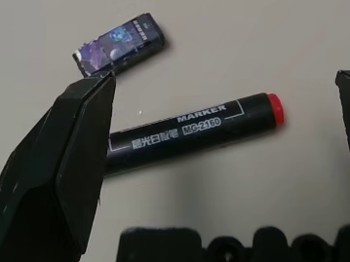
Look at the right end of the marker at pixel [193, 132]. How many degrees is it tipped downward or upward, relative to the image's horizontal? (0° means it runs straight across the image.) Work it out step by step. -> Ends: right [282, 105]; left [102, 160]
Result: up by 17°
